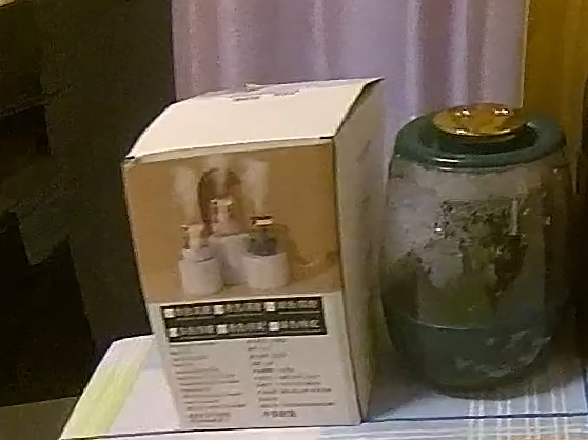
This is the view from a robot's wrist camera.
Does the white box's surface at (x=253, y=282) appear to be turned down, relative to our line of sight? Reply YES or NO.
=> YES
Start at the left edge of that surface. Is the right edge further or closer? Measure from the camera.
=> Closer.
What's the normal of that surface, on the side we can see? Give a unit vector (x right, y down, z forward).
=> x=-0.27, y=0.39, z=-0.88
